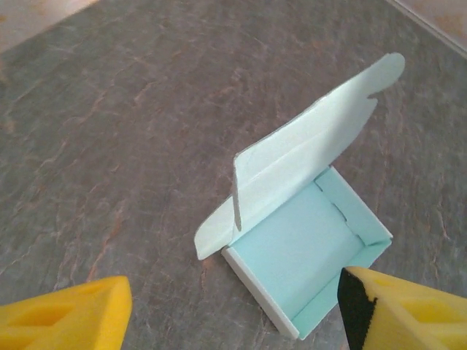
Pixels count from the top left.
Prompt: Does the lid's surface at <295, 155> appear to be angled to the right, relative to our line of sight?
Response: yes

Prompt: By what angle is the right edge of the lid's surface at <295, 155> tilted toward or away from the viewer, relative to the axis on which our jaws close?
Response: away by 39 deg

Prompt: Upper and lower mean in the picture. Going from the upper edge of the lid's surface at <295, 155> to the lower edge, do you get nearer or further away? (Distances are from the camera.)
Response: further away

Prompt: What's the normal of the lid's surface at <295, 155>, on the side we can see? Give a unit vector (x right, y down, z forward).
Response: x=0.64, y=0.67, z=-0.38

